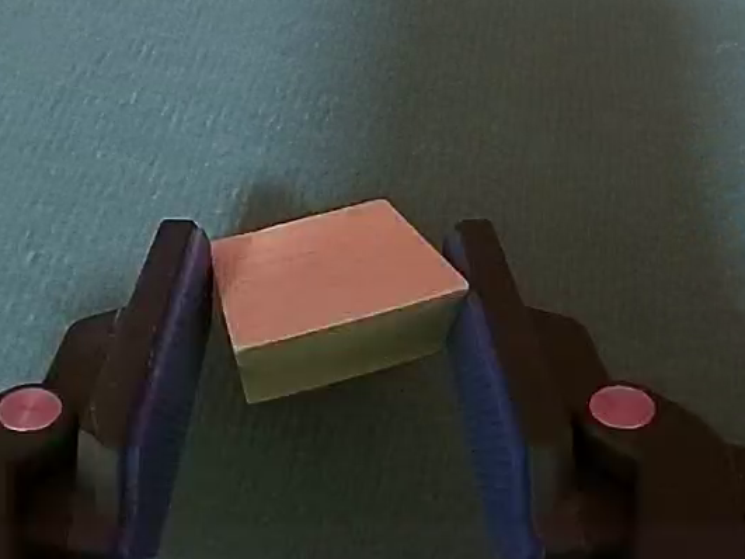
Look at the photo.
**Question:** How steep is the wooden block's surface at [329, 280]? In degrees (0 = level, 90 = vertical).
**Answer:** 31°

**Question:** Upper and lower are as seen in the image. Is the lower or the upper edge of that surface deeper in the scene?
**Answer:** The upper edge

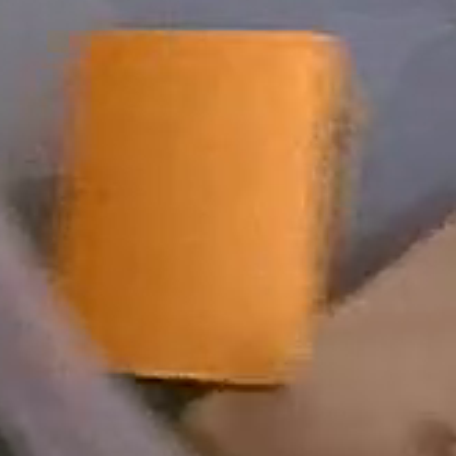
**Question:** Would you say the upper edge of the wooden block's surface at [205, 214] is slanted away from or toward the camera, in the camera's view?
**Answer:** Away from the camera

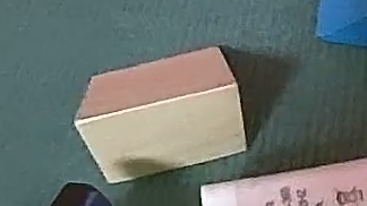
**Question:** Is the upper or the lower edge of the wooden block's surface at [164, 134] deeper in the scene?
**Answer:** The lower edge

